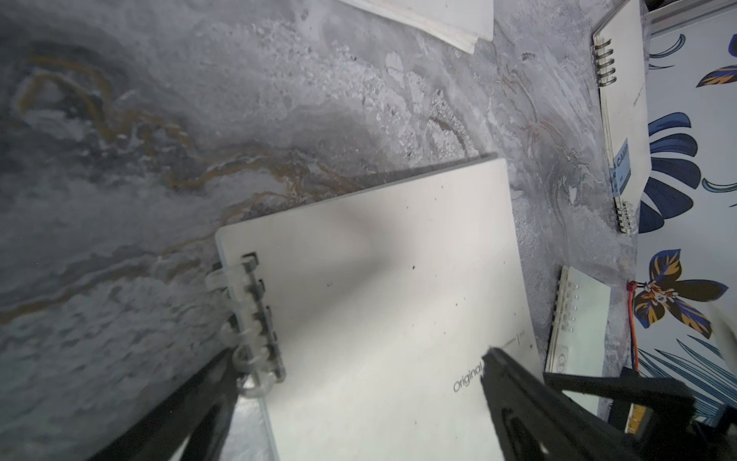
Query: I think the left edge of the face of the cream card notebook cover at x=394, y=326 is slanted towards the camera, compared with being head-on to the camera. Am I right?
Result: yes
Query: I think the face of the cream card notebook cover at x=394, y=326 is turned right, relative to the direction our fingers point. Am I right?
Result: yes
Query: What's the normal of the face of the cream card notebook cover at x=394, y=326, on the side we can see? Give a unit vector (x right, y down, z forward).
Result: x=0.56, y=0.06, z=-0.83
